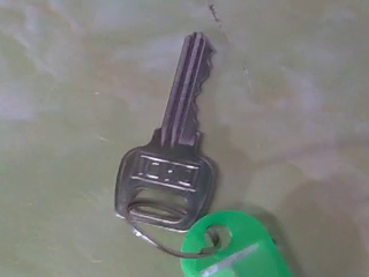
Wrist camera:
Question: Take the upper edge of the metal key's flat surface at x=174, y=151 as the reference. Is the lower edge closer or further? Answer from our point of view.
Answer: Closer.

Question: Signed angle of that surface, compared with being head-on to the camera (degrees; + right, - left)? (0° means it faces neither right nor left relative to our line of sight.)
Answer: -12

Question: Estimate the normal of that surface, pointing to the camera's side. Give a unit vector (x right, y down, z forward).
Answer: x=-0.19, y=-0.32, z=-0.93

